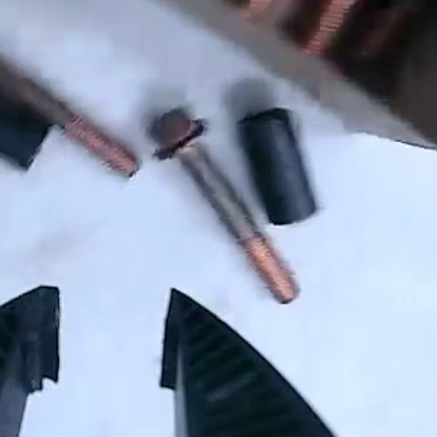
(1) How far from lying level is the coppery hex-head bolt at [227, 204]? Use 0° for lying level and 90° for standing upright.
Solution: 5°
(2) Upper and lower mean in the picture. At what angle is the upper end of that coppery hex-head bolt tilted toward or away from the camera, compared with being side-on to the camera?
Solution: 20° toward
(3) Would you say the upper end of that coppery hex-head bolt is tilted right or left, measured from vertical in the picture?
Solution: Left
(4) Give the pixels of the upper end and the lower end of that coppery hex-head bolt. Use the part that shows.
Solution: [162, 112] and [294, 299]
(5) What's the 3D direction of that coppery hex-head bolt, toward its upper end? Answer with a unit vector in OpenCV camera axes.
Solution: [-0.54, -0.77, -0.34]
